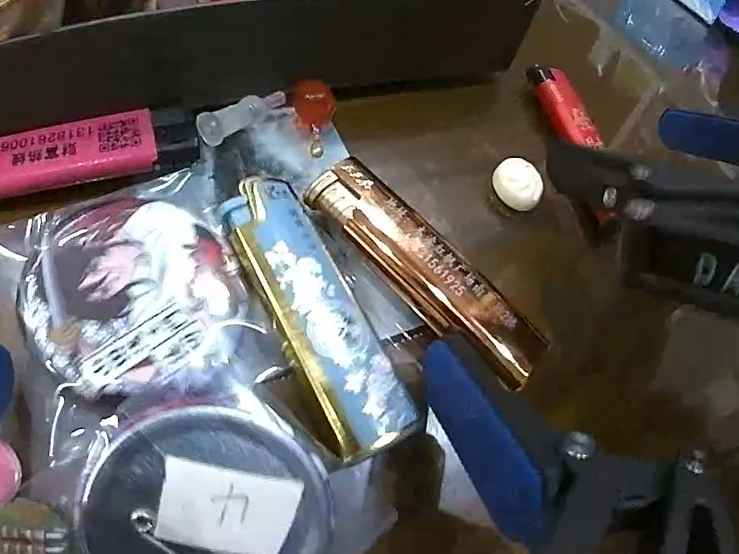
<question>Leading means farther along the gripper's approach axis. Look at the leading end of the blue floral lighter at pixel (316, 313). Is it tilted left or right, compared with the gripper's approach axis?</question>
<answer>left</answer>
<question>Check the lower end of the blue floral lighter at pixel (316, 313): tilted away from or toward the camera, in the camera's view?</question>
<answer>toward</answer>
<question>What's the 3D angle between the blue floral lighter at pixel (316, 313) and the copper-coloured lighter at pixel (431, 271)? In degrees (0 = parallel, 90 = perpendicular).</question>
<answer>17°</answer>
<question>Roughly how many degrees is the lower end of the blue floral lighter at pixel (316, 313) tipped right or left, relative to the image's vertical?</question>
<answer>right by 29°</answer>
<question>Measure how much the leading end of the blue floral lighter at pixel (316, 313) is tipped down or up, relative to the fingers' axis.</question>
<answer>up by 39°</answer>
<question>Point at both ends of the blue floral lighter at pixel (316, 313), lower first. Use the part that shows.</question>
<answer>(388, 446) and (242, 179)</answer>
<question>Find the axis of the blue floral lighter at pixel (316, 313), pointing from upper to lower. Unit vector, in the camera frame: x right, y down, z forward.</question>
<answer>[0.51, 0.82, -0.27]</answer>
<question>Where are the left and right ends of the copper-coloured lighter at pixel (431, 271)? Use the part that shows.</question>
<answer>(321, 173) and (536, 371)</answer>
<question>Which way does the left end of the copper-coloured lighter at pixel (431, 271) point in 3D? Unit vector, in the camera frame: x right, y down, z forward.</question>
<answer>[-0.73, -0.67, 0.14]</answer>
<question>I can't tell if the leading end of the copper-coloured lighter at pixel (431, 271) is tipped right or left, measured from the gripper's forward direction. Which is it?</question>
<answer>left</answer>
